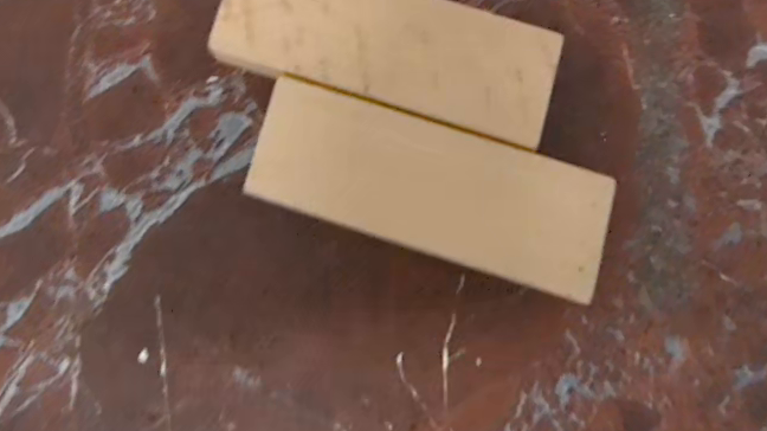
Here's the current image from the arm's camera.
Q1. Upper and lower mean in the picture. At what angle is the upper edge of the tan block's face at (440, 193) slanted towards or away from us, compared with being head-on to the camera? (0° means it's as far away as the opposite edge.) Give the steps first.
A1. Normal (right, down, forward): x=-0.02, y=-0.03, z=-1.00
Result: 3° away.

